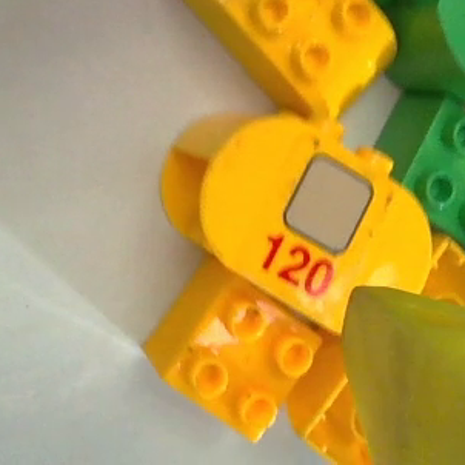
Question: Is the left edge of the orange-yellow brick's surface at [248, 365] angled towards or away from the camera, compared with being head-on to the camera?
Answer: Towards

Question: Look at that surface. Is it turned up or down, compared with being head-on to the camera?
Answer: Down

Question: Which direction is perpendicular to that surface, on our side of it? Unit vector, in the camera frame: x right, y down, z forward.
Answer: [0.33, 0.22, -0.92]

